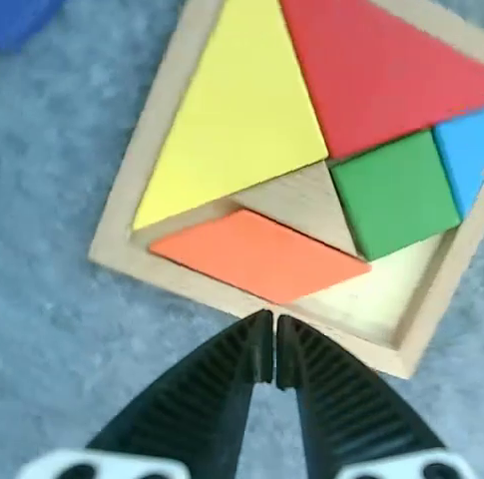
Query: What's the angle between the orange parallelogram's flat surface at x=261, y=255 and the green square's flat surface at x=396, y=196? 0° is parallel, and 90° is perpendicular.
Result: 2°.
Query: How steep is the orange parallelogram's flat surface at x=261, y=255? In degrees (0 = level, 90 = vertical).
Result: 2°.
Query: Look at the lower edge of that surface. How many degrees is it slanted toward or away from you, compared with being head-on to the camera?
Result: 14° away.
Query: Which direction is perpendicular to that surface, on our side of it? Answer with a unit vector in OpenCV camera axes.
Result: [-0.03, 0.20, -0.98]
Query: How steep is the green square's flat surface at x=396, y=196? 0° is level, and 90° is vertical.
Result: 1°.
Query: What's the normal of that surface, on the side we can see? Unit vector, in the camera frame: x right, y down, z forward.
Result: [-0.01, 0.18, -0.98]
